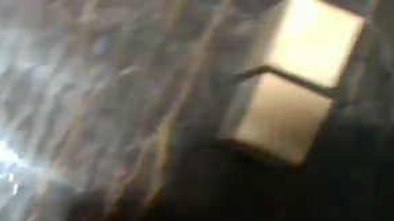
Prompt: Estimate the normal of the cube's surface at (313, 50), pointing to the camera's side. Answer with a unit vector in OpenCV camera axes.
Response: x=0.28, y=-0.07, z=-0.96

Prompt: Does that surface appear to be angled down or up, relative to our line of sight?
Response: up

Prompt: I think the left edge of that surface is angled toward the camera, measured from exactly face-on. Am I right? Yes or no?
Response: yes

